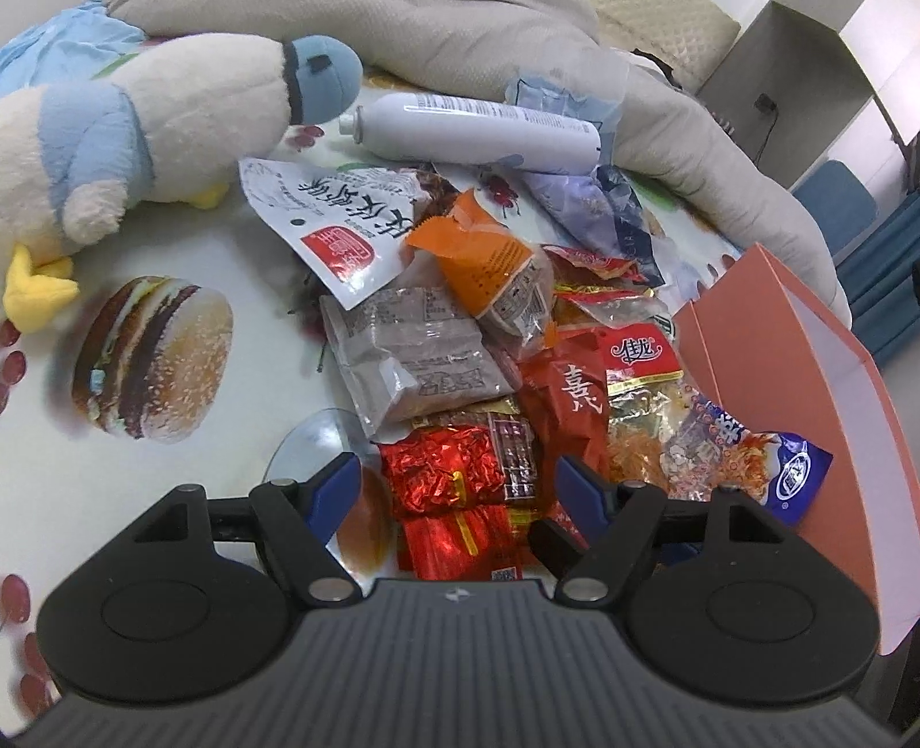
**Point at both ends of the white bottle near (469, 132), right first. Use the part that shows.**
(599, 155) and (338, 124)

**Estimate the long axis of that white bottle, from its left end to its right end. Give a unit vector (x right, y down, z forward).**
[0.94, -0.08, 0.33]

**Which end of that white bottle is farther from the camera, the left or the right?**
The right end.

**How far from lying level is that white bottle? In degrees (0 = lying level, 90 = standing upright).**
8°.

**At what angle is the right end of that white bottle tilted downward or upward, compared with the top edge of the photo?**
Downward by 7°.

